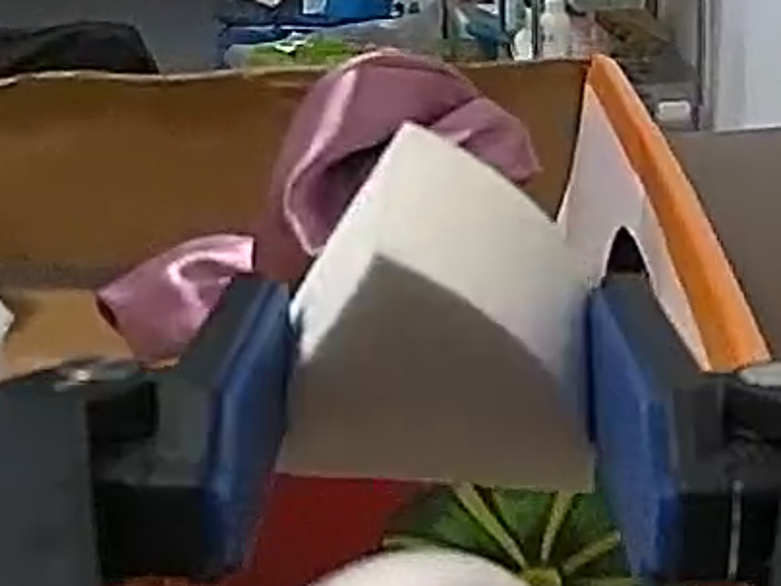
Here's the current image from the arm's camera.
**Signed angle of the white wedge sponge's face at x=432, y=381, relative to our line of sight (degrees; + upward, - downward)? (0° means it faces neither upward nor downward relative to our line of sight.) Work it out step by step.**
Normal (right, down, forward): x=-0.07, y=0.49, z=-0.87
Result: -33

